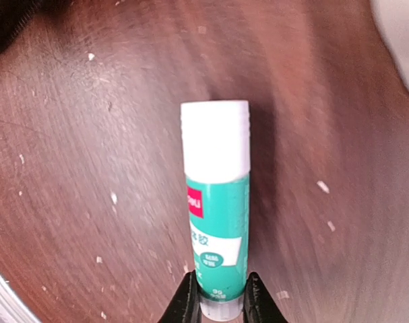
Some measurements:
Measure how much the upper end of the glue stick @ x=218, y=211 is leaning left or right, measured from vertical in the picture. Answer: left by 2 deg
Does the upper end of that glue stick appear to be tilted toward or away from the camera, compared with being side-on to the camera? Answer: toward the camera
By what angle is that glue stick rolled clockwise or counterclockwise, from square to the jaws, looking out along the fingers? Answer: counterclockwise by 1 deg
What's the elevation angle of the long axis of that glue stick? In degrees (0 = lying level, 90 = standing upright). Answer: 4 deg
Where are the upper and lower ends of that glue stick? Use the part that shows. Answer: x=214, y=101 and x=223, y=321
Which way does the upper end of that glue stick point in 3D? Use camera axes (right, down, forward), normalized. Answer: (-0.05, -0.97, -0.22)
